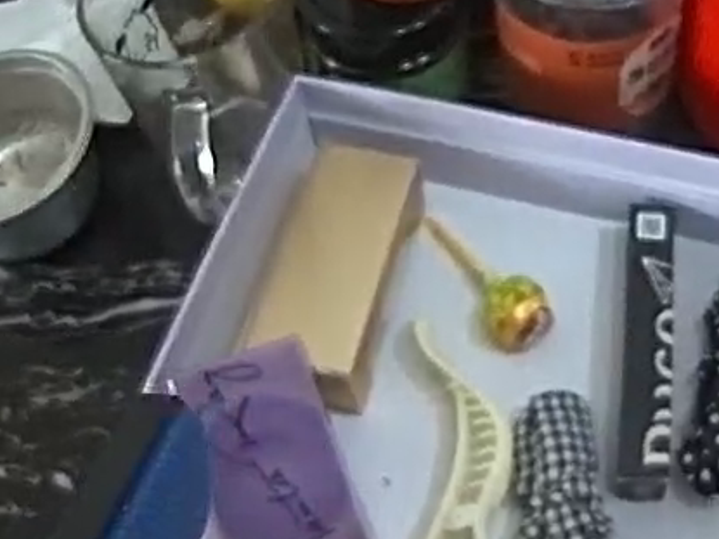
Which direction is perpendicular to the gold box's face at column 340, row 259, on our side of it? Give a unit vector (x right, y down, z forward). (-0.19, -0.48, -0.85)
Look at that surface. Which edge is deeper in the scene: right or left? left
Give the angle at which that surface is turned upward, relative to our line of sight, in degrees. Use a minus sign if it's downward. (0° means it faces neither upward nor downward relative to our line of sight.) 30
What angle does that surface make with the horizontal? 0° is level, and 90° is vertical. 2 degrees
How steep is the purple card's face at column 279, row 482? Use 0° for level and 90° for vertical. 29 degrees
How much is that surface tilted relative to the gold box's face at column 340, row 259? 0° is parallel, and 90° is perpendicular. 29 degrees
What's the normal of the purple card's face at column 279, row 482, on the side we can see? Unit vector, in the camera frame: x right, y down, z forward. (-0.03, -0.02, -1.00)
